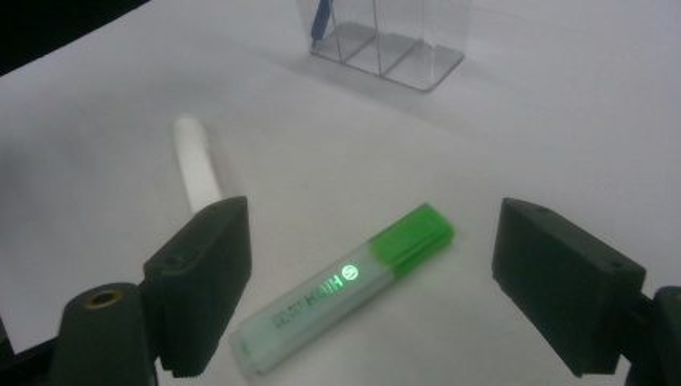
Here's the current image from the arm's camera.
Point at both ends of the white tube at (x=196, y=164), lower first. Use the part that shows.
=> (x=206, y=210) and (x=185, y=116)
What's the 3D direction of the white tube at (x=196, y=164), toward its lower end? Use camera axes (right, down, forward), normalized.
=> x=0.39, y=0.71, z=-0.59
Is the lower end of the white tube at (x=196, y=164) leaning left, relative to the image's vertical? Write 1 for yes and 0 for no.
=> 0
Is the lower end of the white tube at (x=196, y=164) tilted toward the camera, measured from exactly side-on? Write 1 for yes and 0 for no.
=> 1
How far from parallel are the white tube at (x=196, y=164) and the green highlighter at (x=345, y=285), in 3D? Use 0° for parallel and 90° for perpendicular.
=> 80°
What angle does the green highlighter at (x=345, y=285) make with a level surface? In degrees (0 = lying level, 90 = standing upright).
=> 1°
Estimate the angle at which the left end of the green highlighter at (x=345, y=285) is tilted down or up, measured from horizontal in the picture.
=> Down by 34°
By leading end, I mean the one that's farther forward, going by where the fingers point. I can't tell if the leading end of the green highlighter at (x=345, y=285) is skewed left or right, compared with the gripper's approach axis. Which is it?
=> Right
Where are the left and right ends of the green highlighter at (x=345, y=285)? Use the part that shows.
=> (x=235, y=359) and (x=445, y=217)
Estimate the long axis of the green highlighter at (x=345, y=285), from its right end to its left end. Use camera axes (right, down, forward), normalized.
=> x=-0.83, y=0.50, z=-0.23
